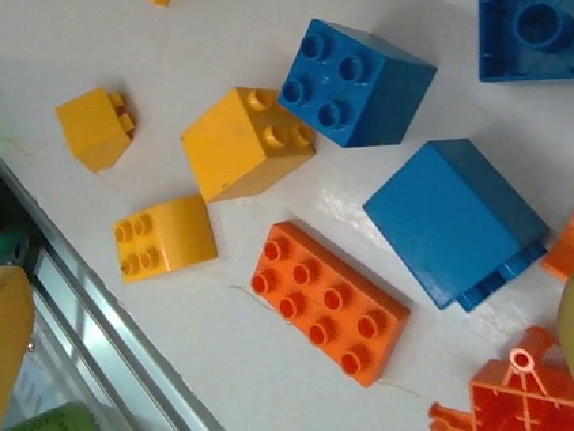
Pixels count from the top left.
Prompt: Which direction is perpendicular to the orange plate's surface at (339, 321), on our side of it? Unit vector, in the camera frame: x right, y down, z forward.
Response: (-0.60, 0.10, -0.79)

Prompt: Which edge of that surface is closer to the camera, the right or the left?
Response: the right edge

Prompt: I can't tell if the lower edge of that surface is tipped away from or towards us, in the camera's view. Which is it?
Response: away from us

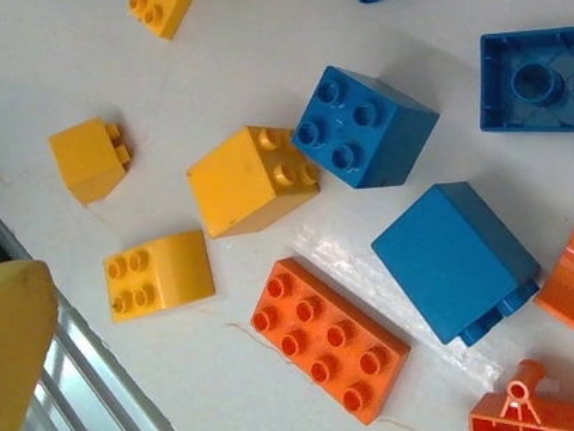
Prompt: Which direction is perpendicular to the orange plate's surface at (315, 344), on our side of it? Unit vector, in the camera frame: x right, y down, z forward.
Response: (-0.57, 0.05, -0.82)

